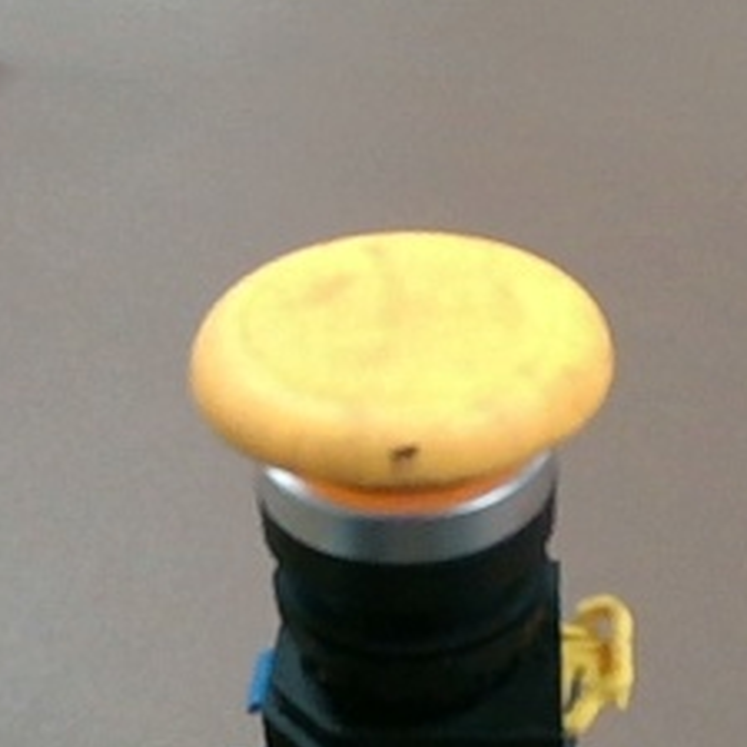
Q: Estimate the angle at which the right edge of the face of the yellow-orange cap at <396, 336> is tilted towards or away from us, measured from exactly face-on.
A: Towards by 5 deg.
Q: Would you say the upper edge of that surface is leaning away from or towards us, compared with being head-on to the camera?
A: Away.
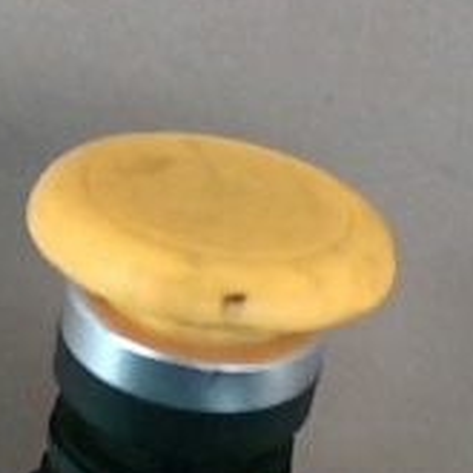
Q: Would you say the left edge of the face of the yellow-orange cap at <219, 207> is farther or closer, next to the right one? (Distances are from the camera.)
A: Closer.
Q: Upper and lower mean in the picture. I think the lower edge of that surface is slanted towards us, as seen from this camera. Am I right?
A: Yes.
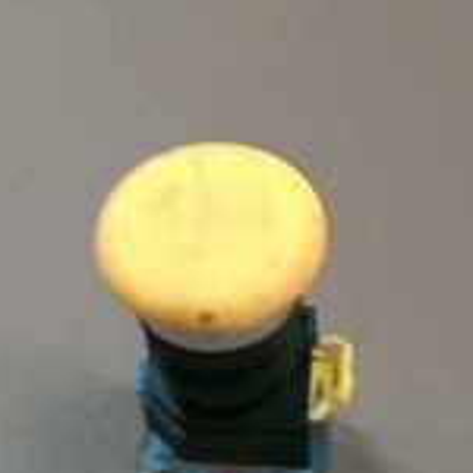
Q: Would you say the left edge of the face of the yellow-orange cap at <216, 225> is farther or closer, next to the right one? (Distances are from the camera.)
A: Farther.
